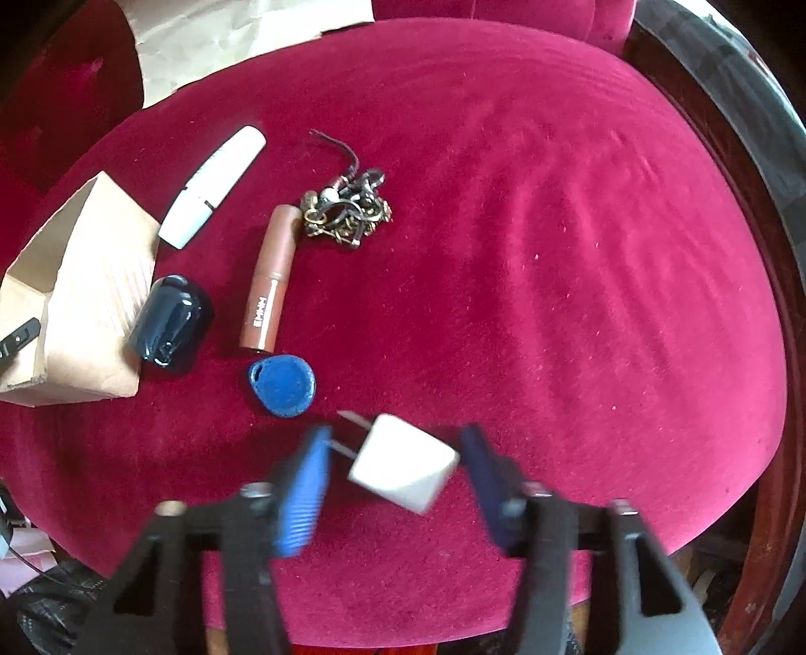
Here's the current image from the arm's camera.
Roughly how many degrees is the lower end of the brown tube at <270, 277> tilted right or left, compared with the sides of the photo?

left by 15 deg

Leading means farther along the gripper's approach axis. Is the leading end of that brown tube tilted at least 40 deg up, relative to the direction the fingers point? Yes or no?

yes

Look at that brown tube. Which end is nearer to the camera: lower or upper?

lower

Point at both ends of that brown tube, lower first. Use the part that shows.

<254, 349> and <292, 206>

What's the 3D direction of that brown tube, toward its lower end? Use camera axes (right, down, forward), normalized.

(-0.12, 0.96, -0.25)

